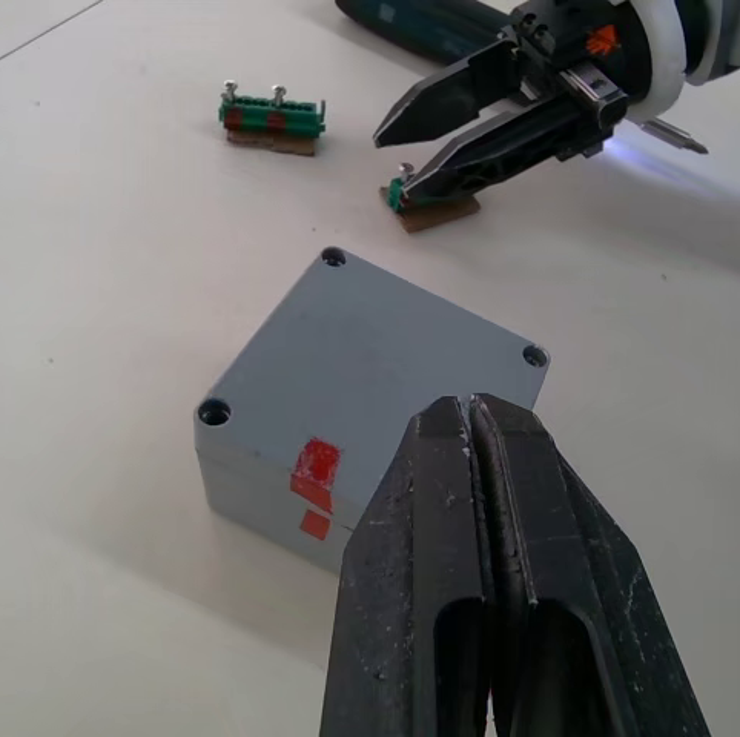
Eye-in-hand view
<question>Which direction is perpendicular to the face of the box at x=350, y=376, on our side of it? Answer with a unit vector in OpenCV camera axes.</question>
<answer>(0.17, -0.56, -0.81)</answer>
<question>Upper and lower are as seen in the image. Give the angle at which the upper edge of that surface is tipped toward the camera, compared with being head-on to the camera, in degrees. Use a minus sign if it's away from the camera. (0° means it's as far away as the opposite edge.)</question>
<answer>-34</answer>
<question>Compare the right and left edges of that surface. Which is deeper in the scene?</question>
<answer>the right edge</answer>
